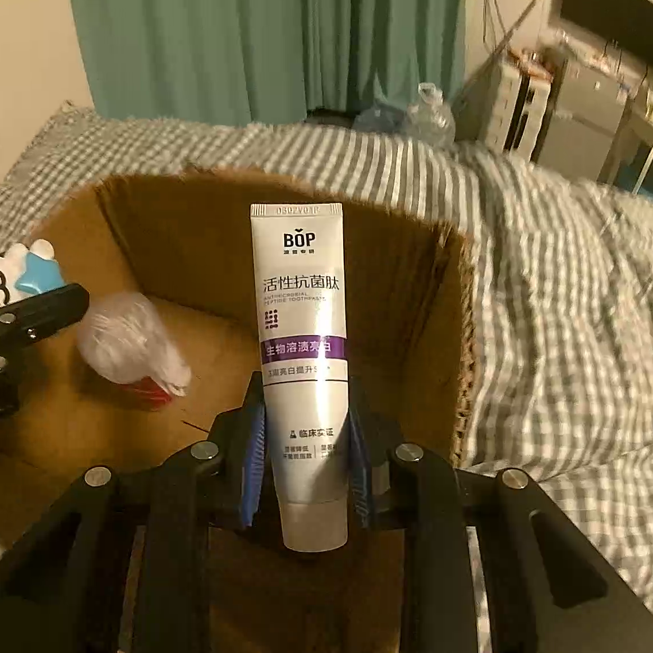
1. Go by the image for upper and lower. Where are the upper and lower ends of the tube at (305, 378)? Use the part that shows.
(293, 201) and (319, 551)
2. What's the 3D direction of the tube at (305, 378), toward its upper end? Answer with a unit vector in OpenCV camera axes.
[-0.07, -1.00, -0.01]
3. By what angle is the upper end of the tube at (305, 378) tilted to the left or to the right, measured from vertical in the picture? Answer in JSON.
{"direction": "left", "degrees": 4}
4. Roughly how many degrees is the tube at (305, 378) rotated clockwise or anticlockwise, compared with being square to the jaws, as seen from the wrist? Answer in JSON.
{"direction": "anticlockwise", "degrees": 4}
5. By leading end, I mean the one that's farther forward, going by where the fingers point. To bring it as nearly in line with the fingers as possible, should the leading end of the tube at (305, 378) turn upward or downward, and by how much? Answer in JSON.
{"turn": "down", "degrees": 70}
